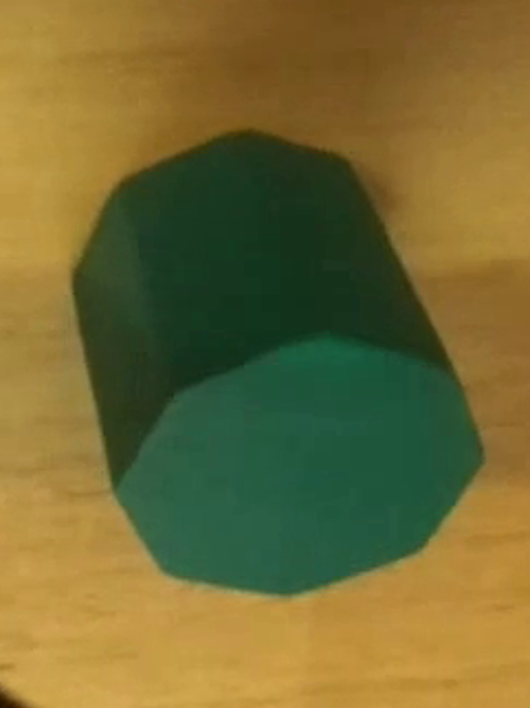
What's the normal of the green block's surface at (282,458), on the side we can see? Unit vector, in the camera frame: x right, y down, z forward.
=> [0.26, 0.61, -0.75]
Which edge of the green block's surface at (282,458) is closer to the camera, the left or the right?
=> Left.
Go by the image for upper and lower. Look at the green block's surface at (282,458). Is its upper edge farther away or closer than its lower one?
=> Closer.
